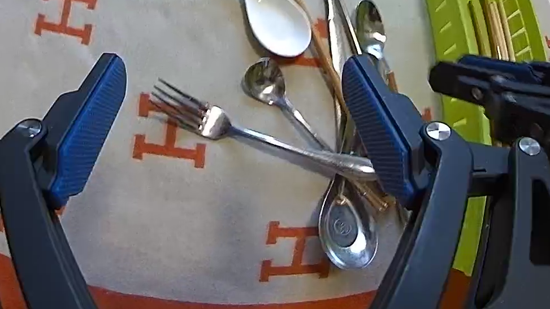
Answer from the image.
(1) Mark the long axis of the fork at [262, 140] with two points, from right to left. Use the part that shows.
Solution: [378, 171] and [149, 96]
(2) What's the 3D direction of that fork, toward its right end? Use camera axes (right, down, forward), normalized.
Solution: (0.94, 0.32, 0.14)
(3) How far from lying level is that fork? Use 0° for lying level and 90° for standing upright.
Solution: 4°
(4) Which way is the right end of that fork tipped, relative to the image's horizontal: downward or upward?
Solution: down
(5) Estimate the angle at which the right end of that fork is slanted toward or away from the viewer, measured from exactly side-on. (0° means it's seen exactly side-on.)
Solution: away by 6°
